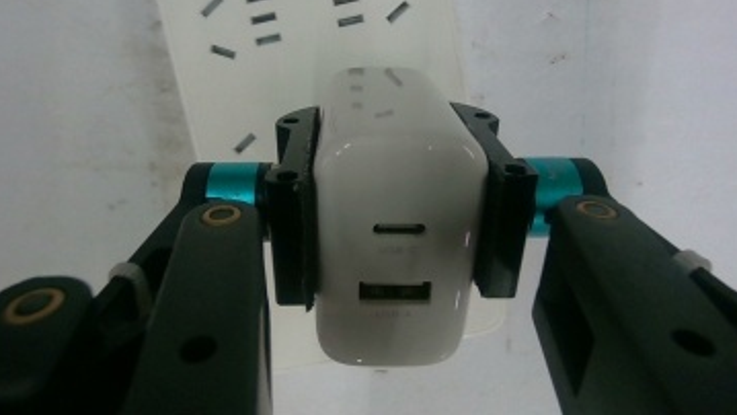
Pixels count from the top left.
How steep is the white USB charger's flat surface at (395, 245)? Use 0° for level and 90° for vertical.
12 deg
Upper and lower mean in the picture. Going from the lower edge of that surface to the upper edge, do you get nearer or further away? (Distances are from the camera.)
Nearer
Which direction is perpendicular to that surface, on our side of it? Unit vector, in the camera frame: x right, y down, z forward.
x=0.05, y=0.43, z=-0.90
